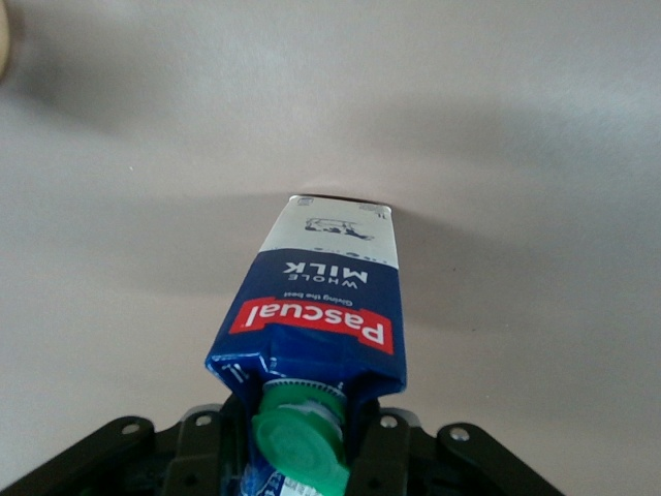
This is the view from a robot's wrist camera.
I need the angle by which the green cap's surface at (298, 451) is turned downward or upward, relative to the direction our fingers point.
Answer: 14° downward
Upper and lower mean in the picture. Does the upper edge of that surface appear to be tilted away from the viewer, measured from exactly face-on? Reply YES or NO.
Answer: NO
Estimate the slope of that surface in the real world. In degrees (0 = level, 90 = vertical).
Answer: 8°
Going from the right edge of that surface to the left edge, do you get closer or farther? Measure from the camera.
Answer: Farther
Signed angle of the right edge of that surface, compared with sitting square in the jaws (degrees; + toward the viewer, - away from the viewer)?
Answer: 13
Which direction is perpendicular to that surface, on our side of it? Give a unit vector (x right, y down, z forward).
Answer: [-0.23, 0.31, -0.92]
